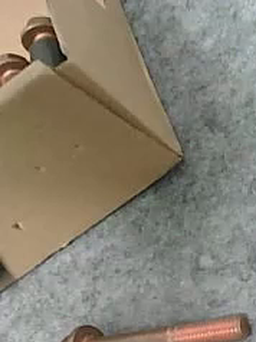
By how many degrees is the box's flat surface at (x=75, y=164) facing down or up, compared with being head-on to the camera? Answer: 47° down
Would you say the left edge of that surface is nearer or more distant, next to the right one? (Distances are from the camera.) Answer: nearer
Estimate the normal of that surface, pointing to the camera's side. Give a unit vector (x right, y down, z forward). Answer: (0.24, 0.72, -0.65)
